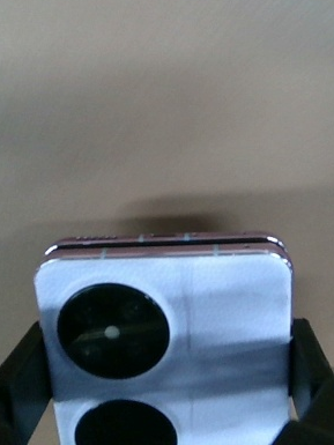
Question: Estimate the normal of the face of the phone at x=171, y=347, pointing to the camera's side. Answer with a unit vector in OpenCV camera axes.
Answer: (-0.01, 0.37, -0.93)

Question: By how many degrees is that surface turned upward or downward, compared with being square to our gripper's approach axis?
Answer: down by 8 deg

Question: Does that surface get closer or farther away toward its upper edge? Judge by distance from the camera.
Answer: closer

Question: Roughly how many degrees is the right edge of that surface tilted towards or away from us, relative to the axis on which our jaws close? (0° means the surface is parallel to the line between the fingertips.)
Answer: away by 3 deg

